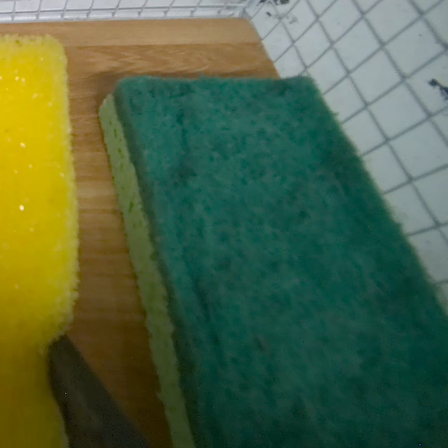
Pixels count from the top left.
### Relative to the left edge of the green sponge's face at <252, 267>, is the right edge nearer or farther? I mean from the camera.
Farther

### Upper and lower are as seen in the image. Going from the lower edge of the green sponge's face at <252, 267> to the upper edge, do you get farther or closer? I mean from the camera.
Farther

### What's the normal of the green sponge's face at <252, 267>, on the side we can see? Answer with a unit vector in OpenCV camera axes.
[0.50, -0.34, -0.80]

